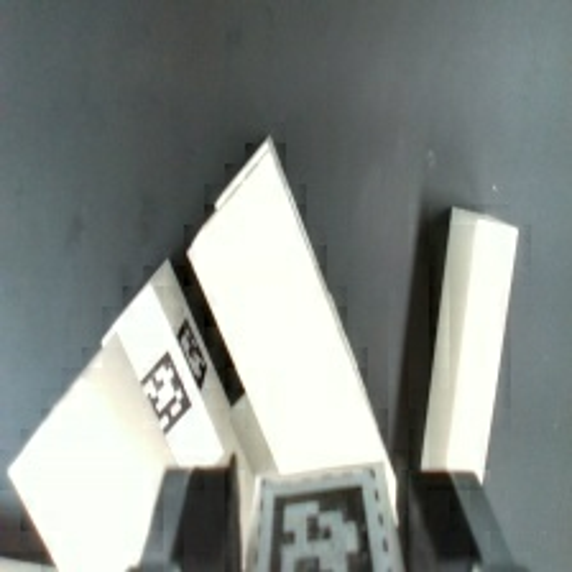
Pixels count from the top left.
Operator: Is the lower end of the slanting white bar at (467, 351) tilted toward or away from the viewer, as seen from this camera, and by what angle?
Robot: away by 14 deg
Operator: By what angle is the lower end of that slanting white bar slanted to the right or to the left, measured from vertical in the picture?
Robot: left by 7 deg
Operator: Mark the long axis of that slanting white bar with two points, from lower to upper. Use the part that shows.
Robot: (451, 486) and (484, 216)
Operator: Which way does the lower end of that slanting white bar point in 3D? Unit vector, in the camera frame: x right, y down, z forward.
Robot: (-0.12, 0.97, 0.22)
